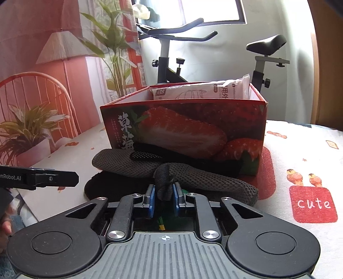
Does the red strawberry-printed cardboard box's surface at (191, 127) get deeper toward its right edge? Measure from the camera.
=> No.
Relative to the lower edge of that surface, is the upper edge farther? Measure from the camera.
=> No.
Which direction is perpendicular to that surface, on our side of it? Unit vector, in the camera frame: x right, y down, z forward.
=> [-0.36, 0.44, -0.82]
